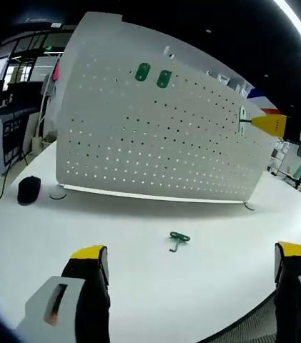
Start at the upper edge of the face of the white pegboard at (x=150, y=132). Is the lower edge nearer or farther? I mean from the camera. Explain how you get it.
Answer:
Normal (right, down, forward): (0.18, 0.43, -0.88)
Result: Farther
